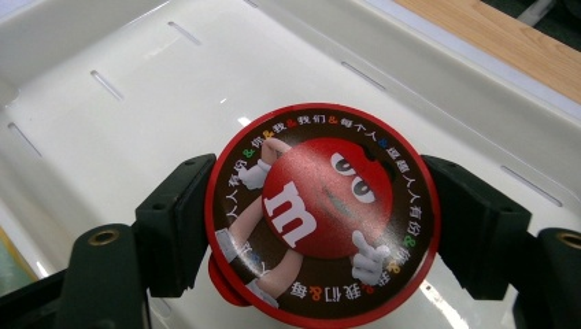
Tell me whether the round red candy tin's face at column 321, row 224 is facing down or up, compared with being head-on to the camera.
Up

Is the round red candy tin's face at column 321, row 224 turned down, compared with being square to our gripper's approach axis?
No

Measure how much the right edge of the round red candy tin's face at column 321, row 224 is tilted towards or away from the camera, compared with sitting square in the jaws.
0 degrees

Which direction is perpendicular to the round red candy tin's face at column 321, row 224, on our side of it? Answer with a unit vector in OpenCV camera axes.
(0.01, -0.38, -0.92)

